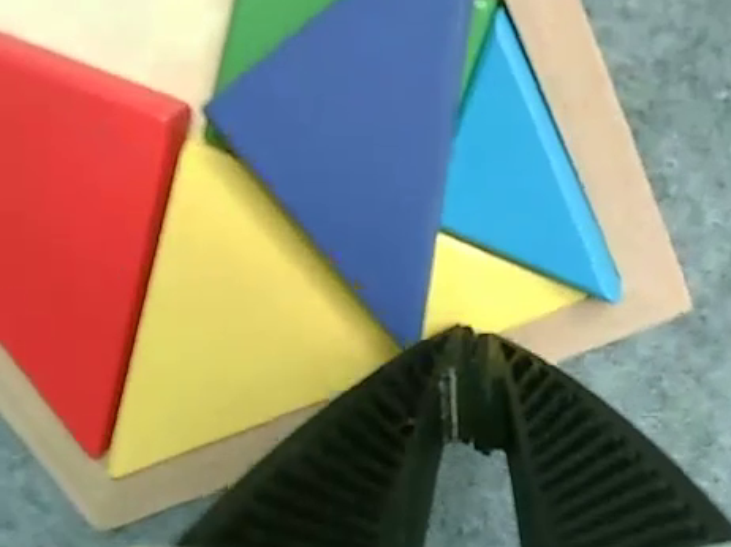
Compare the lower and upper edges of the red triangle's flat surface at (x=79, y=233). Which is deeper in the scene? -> lower
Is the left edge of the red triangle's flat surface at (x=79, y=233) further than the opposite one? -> yes
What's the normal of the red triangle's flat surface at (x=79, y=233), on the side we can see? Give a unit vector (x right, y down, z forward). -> (-0.23, 0.41, -0.88)
